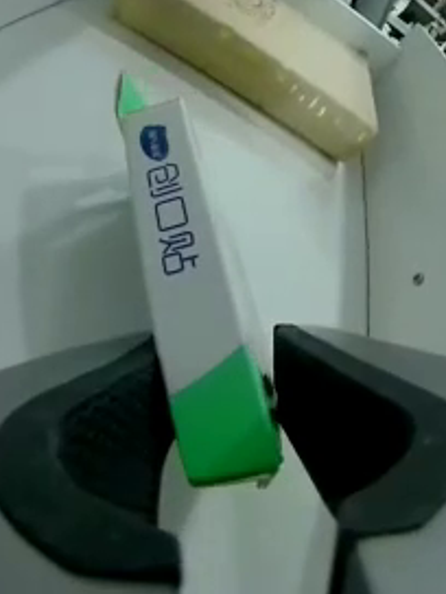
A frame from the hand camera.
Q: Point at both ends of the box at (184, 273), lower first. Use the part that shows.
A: (238, 489) and (145, 73)
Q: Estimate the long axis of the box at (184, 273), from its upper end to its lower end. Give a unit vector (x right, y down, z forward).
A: x=0.24, y=0.97, z=-0.07
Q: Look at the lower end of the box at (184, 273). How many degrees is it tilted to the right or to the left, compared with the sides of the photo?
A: 12 deg to the right
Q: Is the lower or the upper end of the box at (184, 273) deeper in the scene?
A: the upper end
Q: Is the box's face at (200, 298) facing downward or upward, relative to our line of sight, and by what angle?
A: 3 deg upward
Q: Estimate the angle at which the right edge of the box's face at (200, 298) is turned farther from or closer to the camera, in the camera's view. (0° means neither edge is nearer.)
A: 7 deg closer to the camera
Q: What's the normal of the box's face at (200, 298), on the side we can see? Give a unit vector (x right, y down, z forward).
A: x=-0.05, y=-0.06, z=-1.00
